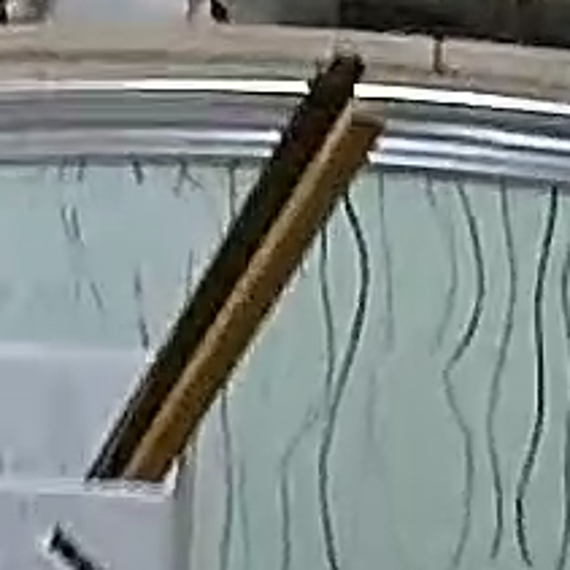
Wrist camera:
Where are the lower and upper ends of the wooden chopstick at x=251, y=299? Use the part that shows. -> x=134, y=490 and x=370, y=113
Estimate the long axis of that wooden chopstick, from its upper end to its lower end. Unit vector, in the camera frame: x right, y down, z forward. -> [-0.48, 0.78, 0.39]
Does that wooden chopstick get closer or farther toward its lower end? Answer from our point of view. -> farther
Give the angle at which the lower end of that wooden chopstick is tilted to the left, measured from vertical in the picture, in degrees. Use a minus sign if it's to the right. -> 32
